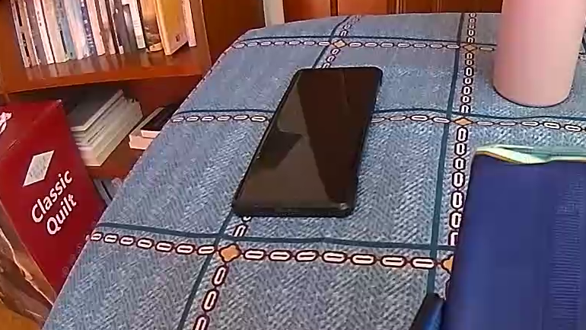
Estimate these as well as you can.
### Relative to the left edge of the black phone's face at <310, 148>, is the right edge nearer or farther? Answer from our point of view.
Nearer.

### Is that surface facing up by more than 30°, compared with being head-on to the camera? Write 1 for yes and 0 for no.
1

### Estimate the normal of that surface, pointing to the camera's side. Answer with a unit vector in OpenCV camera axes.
[-0.20, -0.77, -0.61]

